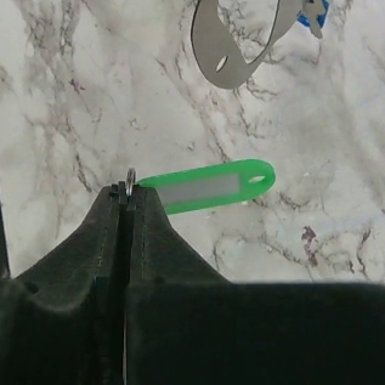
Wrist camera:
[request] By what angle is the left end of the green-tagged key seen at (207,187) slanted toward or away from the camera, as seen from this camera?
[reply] 4° toward
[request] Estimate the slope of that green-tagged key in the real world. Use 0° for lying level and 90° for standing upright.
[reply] 8°
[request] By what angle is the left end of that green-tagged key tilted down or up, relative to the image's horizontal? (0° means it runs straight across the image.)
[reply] 10° down
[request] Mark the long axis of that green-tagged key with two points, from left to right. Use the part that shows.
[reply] (140,199) and (275,176)
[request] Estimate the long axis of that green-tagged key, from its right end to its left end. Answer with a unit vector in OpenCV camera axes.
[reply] [-0.98, 0.17, -0.04]
